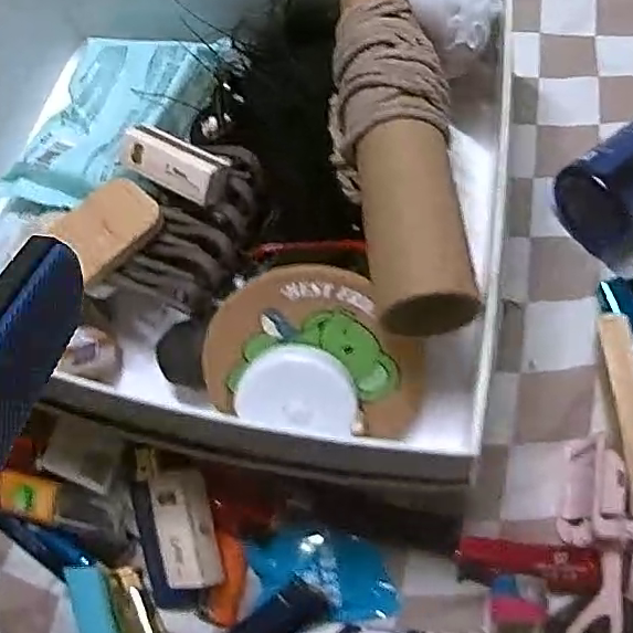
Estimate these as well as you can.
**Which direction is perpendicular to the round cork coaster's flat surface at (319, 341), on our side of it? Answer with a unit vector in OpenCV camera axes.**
[-0.08, 0.31, -0.95]

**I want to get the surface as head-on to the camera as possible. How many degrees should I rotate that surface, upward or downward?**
Turn it 20 degrees up.

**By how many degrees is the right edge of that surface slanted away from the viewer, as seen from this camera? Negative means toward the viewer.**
-5

